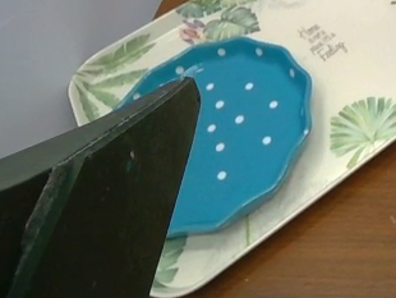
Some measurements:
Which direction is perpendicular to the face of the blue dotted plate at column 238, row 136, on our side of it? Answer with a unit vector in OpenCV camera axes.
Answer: [-0.43, -0.51, -0.74]
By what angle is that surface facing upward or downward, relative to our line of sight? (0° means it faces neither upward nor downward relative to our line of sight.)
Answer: 35° up.
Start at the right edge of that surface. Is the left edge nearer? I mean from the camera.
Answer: No.
